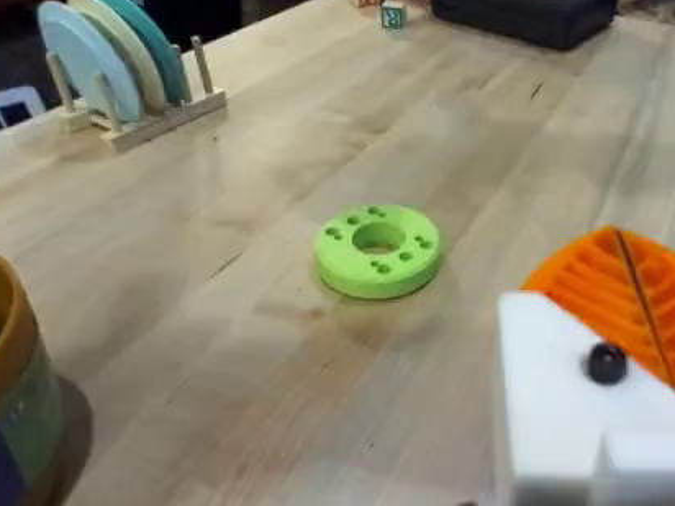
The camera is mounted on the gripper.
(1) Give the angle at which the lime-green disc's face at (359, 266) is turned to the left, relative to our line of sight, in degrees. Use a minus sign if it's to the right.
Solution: 7
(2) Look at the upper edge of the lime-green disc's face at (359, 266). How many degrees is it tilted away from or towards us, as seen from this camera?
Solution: 49 degrees away
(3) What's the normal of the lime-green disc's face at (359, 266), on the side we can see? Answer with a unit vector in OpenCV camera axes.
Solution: [-0.09, -0.77, -0.63]
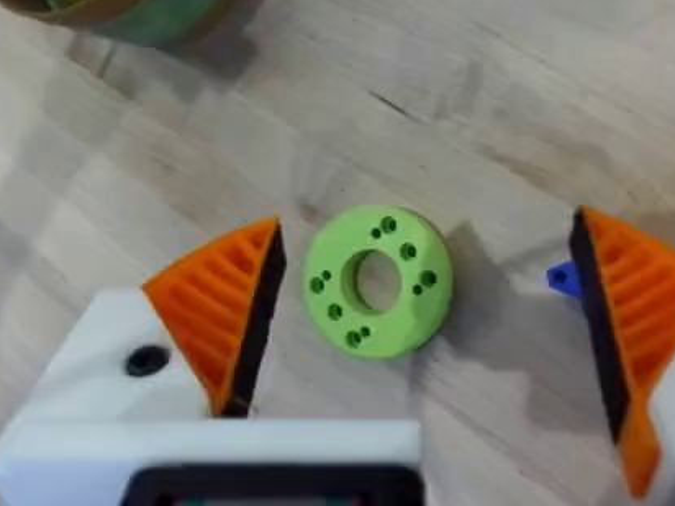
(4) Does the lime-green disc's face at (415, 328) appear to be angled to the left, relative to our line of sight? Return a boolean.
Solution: true
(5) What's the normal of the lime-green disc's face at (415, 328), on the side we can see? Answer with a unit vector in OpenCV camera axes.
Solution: [-0.42, 0.02, -0.91]
